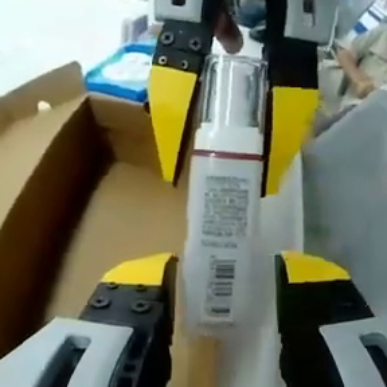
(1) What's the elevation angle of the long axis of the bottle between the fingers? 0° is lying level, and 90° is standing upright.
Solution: 40 degrees.
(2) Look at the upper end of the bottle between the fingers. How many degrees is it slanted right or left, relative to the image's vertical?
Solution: 5 degrees right.
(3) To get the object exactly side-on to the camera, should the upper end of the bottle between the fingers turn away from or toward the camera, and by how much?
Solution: Turn it 4 degrees away from the camera.
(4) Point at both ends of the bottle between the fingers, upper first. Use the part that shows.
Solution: [237, 56] and [214, 336]
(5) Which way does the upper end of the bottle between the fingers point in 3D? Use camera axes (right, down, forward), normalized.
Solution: (0.09, -0.99, -0.05)
